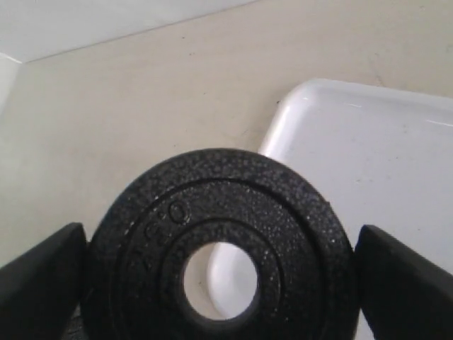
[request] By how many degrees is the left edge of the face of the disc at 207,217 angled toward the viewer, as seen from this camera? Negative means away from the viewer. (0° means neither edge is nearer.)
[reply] -4
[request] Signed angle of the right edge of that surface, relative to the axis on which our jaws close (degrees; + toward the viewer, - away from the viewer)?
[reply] 2
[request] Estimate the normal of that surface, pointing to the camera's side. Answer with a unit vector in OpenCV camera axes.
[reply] x=-0.01, y=-0.17, z=-0.99
